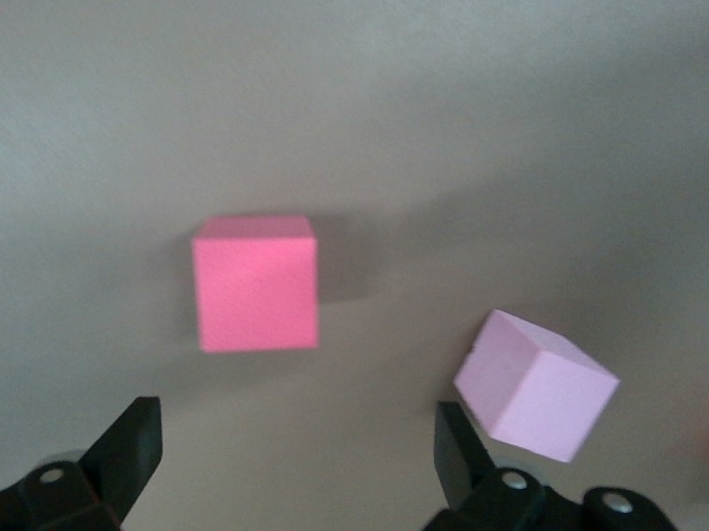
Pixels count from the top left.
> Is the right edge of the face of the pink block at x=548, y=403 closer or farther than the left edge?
farther
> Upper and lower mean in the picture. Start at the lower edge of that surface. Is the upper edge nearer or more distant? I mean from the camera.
nearer
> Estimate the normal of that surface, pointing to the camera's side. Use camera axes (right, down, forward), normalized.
[0.11, 0.29, -0.95]
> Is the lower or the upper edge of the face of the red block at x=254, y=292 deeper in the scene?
lower
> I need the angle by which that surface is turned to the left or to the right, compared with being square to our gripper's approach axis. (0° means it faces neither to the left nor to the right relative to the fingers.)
6 deg right
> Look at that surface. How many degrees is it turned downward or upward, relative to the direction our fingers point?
9 deg down
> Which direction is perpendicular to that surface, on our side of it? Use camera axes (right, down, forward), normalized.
[0.16, 0.28, -0.95]
